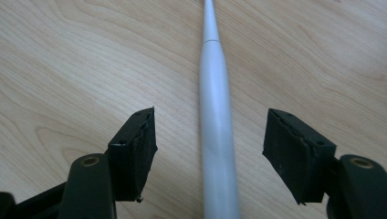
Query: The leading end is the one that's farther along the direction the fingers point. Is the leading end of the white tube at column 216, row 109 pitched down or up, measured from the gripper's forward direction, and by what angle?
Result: up by 56 degrees
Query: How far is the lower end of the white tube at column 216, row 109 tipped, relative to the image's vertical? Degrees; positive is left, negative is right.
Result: -4
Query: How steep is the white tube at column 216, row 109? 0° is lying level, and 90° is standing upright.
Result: 1 degree
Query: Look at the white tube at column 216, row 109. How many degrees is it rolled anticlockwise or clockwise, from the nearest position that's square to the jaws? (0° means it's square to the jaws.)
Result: anticlockwise by 2 degrees
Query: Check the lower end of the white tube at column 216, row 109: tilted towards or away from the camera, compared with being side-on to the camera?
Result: towards
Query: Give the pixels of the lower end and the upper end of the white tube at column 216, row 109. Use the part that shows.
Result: column 222, row 218 and column 208, row 0
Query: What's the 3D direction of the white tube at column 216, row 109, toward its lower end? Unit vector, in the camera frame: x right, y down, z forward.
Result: [0.03, 0.96, -0.28]
